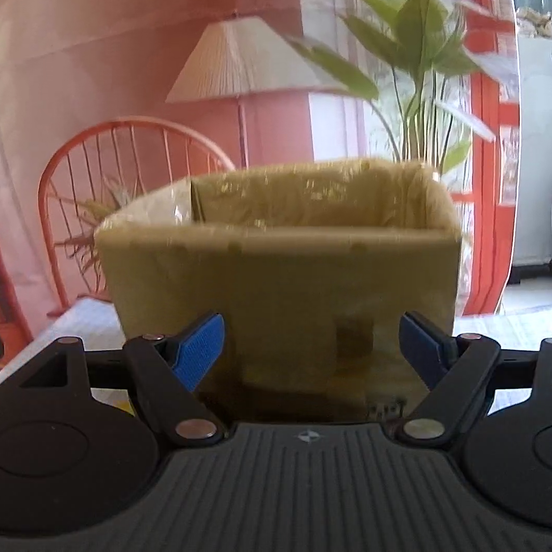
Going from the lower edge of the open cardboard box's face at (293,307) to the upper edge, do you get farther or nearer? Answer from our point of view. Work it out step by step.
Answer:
Normal (right, down, forward): x=-0.26, y=0.46, z=-0.85
Result: Nearer.
